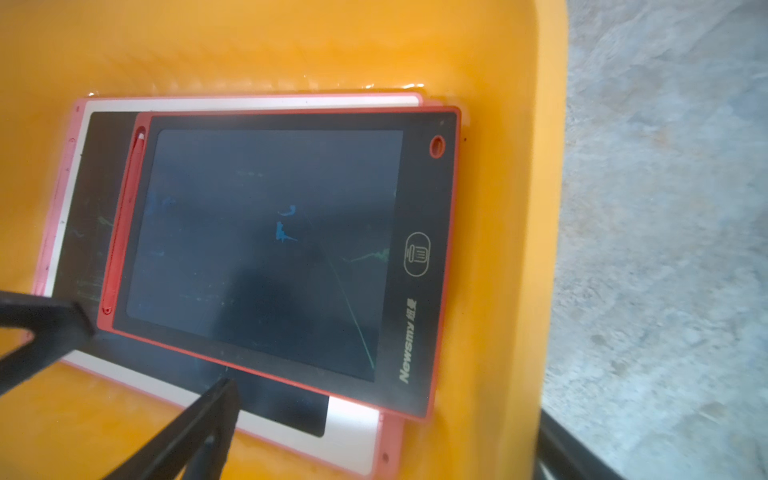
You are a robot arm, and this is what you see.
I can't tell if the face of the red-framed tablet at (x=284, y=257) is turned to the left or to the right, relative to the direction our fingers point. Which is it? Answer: Left.
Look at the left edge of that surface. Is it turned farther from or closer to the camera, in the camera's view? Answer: Farther.
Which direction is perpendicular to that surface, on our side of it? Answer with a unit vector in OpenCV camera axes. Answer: (-0.20, -0.04, -0.98)
